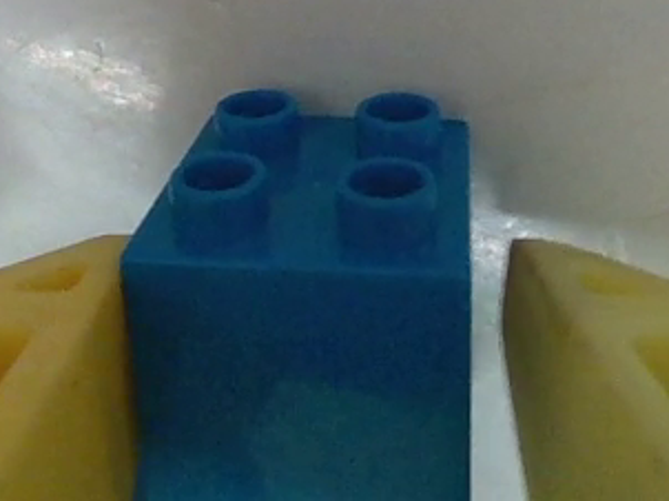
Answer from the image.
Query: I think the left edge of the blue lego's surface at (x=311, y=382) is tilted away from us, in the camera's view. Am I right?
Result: yes
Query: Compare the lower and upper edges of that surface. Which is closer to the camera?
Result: upper
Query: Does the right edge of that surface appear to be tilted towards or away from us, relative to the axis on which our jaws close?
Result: towards
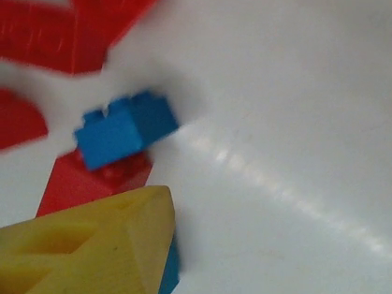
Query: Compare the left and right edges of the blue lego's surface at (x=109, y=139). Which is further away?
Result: left
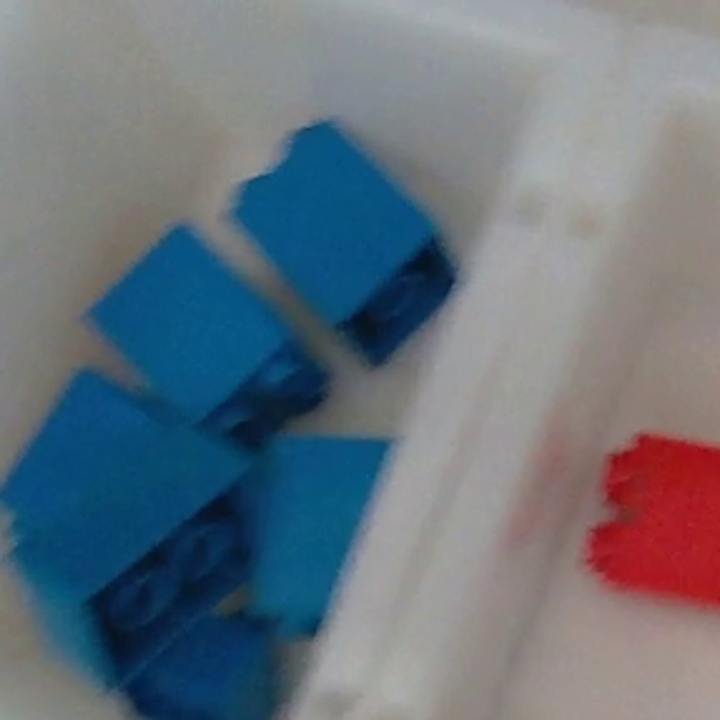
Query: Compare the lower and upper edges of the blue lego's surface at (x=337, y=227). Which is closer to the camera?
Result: lower
